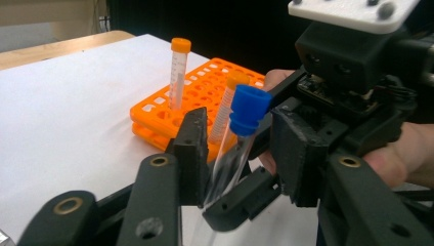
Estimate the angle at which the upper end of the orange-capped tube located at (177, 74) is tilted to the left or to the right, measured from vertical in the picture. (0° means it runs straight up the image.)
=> 4° right
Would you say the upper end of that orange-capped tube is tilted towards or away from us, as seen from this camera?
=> towards
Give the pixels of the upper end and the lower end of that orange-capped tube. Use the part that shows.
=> (180, 38) and (175, 109)
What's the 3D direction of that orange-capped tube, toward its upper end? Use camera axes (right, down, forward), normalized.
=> [0.17, -0.82, -0.54]
